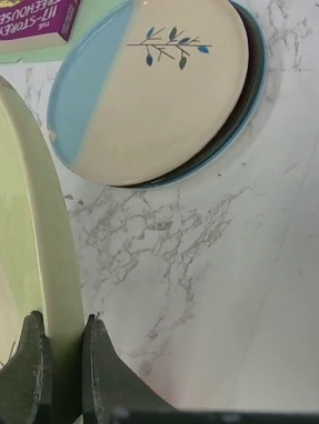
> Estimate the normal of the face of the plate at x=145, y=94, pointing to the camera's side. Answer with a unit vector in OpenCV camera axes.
(-0.38, -0.32, -0.87)
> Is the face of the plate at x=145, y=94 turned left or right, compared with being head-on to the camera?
left
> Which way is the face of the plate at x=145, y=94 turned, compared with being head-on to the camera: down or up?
up
